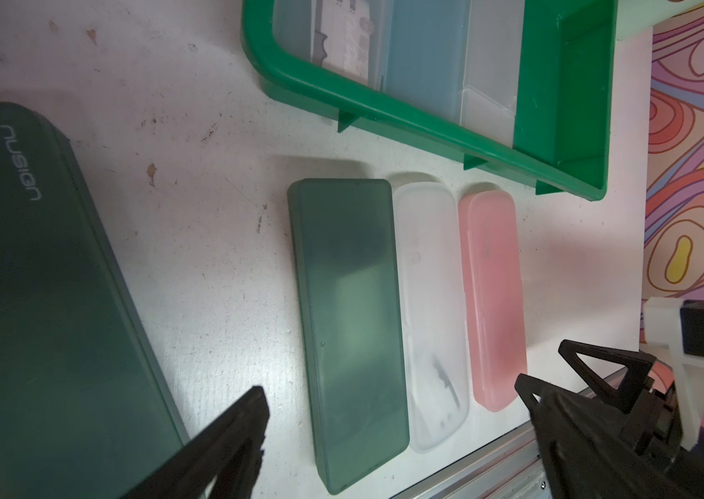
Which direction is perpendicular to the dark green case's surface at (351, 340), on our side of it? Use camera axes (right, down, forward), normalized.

[0.40, 0.03, -0.92]

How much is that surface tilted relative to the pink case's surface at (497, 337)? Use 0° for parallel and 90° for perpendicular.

3°.

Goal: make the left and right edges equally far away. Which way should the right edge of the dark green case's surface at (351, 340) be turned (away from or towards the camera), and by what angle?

Turn it towards the camera by 25°.

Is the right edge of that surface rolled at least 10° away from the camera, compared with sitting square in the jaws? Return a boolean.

True

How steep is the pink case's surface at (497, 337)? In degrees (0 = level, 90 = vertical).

2°.

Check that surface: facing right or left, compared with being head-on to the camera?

Right.

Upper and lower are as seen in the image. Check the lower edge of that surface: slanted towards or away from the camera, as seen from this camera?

Away.

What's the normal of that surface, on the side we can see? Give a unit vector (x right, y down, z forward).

[0.40, 0.08, -0.91]

